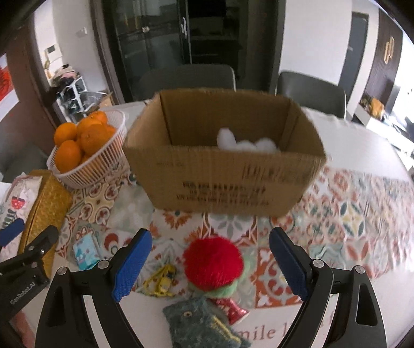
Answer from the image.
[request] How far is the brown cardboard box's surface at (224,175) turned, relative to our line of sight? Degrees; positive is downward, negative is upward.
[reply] 53
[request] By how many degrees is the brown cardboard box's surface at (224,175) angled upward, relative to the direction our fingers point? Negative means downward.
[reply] -41
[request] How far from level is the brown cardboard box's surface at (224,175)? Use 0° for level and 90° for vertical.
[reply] 89 degrees
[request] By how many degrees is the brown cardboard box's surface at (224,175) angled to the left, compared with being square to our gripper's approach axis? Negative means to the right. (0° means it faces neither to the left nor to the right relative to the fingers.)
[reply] 8
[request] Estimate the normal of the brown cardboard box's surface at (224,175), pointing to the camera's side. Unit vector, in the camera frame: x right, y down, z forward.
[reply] x=-0.11, y=0.79, z=-0.60
